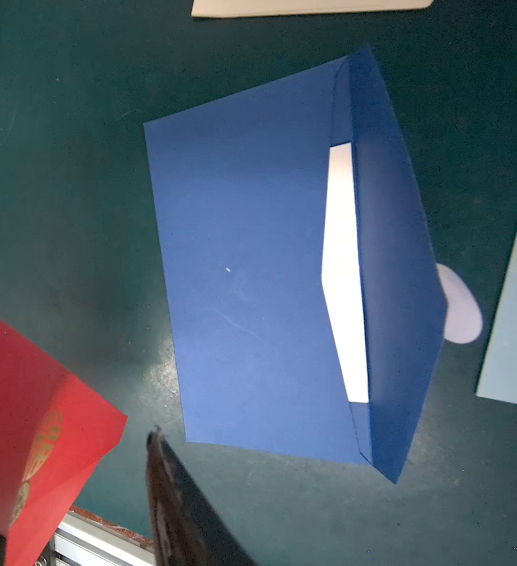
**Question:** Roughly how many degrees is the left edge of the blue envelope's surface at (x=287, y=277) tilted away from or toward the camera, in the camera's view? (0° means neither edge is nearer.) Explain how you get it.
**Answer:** Normal (right, down, forward): (0.04, 0.20, -0.98)
Result: Toward by 6°

